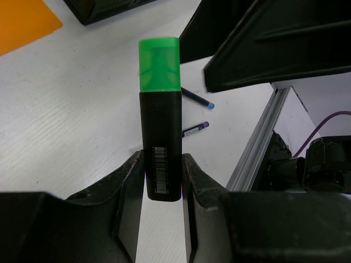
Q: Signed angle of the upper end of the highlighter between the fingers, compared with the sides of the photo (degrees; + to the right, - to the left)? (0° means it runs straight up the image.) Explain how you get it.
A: Ends: upper (159, 37); lower (162, 201)
Result: -1
